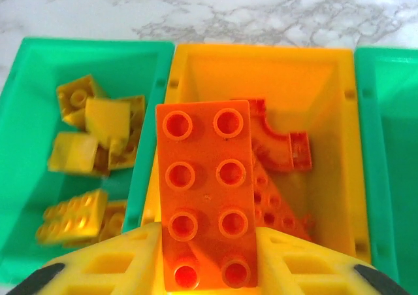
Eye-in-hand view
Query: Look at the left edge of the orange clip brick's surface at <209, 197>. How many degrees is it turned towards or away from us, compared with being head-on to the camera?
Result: 0 degrees
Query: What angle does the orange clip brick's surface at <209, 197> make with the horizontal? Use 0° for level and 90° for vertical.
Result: 18 degrees
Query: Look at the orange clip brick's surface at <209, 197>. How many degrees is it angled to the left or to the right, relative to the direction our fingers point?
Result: 1 degree right
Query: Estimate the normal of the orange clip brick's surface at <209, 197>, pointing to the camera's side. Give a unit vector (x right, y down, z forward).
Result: (0.00, 0.00, -1.00)
